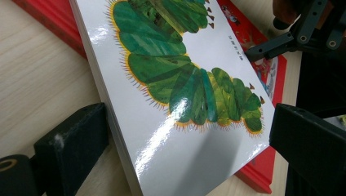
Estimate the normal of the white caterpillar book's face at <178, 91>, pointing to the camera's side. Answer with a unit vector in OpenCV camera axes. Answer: [0.47, -0.32, -0.82]
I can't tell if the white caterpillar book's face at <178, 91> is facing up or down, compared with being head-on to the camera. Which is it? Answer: Up.
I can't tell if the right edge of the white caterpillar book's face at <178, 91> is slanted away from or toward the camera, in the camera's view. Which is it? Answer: Away from the camera.
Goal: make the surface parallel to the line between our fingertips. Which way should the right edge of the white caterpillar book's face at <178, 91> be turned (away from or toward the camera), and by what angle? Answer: Turn it 28° toward the camera.
